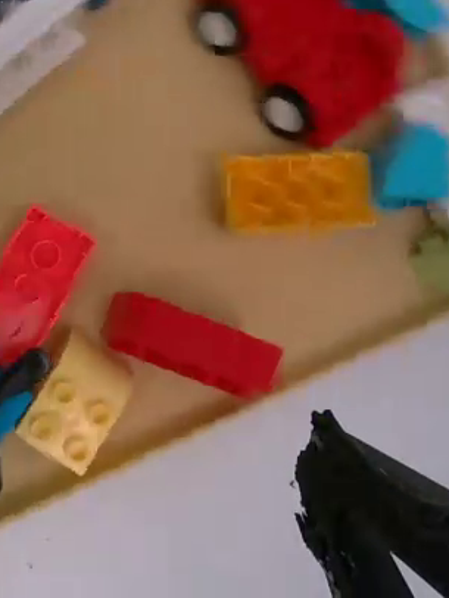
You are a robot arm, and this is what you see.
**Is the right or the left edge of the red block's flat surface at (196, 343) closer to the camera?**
Left.

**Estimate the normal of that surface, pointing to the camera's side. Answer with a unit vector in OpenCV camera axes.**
[0.42, -0.08, -0.90]

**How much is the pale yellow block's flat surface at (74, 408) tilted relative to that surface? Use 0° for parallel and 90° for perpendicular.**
4°.

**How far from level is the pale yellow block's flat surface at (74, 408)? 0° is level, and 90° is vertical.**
6°.

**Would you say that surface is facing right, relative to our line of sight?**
Yes.

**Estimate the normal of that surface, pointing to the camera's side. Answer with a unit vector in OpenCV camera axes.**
[0.49, -0.10, -0.87]

